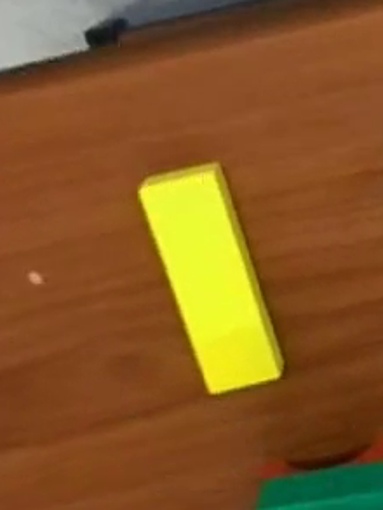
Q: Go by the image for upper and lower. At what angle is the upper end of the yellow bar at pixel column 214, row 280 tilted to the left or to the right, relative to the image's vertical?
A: 19° to the left
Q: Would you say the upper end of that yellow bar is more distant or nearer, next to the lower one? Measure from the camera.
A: nearer
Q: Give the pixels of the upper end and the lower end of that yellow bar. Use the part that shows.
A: column 177, row 171 and column 250, row 387
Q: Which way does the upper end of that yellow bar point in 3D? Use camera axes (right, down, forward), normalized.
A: (-0.29, -0.92, -0.25)
